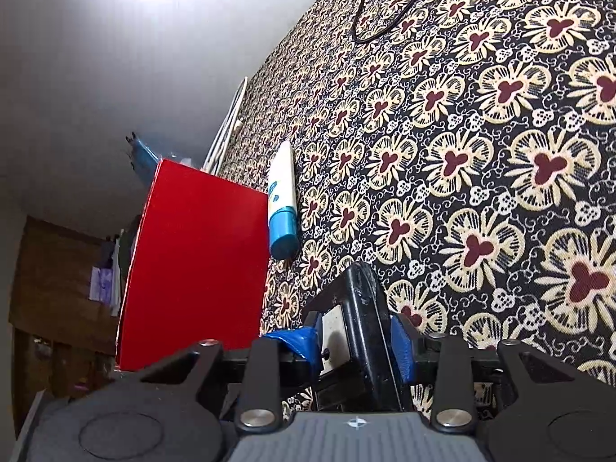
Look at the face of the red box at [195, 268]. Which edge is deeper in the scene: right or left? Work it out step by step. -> Normal (right, down, forward): [0.52, -0.18, -0.83]
Result: The right edge.
